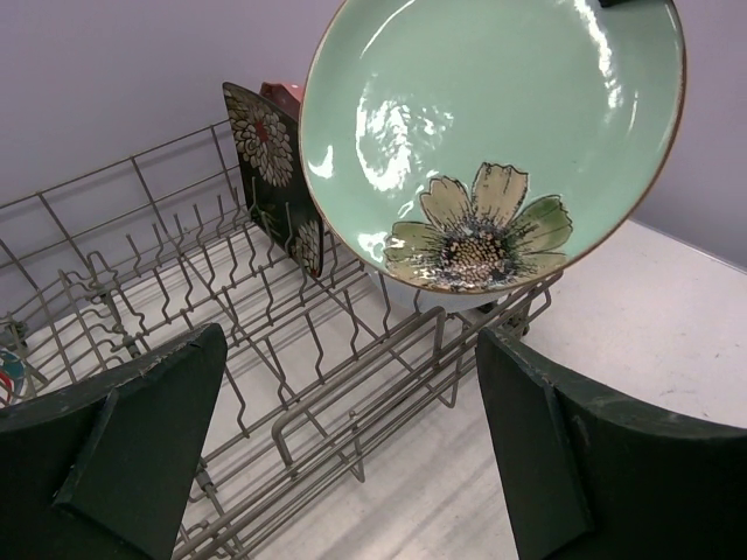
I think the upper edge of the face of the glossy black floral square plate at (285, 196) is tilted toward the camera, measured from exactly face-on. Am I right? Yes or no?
yes
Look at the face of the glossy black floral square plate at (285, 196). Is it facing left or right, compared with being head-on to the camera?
left
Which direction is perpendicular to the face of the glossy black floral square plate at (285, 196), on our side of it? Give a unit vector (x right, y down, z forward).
(-0.77, 0.34, -0.53)
